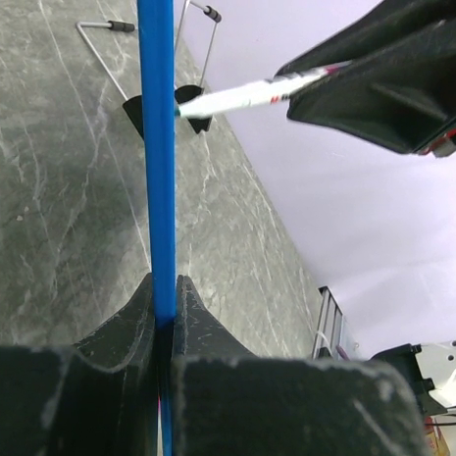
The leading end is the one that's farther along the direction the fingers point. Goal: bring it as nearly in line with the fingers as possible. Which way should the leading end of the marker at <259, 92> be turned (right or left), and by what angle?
Turn it 69 degrees left.

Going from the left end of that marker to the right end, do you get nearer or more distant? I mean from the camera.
More distant.

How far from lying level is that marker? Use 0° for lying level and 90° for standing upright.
50 degrees.

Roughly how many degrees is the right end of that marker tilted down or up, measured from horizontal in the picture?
16 degrees up.

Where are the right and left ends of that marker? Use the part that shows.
<352, 66> and <175, 117>

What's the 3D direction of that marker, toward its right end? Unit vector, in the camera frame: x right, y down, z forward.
[0.91, -0.32, 0.26]

